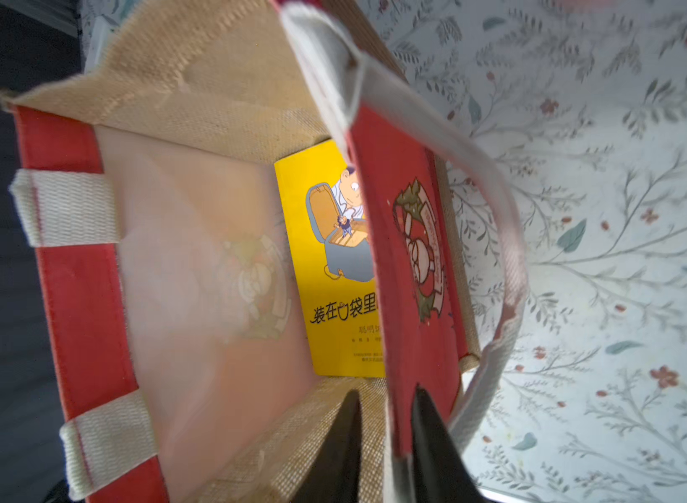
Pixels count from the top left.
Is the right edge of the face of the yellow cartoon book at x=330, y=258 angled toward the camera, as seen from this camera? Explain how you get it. Normal (right, down, forward): (-0.49, 0.12, -0.86)
Result: Yes
